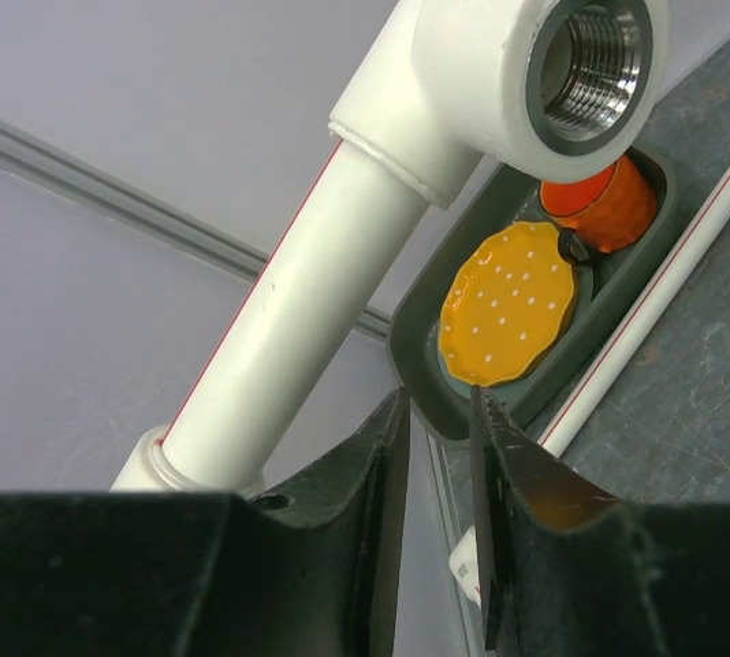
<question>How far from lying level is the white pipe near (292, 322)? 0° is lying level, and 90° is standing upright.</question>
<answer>0 degrees</answer>
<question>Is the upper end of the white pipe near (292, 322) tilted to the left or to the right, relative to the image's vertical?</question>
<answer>to the right</answer>
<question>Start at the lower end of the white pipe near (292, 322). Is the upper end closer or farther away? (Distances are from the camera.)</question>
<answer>closer</answer>
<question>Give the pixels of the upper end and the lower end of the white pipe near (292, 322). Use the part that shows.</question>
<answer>(386, 167) and (191, 490)</answer>
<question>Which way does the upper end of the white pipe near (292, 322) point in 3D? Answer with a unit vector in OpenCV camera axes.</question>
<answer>(0.52, -0.82, -0.24)</answer>
